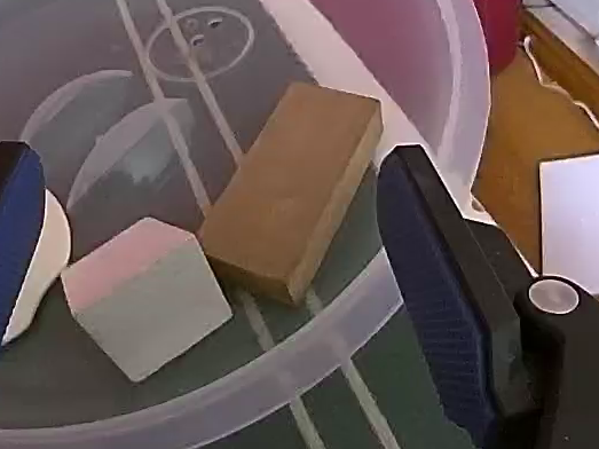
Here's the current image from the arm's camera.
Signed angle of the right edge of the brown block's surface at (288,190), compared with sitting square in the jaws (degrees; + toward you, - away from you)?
12
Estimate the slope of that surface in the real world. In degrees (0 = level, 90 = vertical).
3°
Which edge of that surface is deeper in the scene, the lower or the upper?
upper
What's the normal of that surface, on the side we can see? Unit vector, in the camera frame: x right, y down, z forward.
x=-0.10, y=-0.50, z=-0.86
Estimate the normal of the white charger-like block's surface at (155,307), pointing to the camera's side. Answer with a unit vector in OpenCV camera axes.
x=0.63, y=0.56, z=-0.53
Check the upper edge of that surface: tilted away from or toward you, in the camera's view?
toward
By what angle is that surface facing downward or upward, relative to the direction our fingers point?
down by 8°
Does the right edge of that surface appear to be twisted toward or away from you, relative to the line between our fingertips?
away
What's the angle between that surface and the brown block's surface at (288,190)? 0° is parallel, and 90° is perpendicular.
83°
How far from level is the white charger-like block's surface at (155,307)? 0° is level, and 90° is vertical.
86°
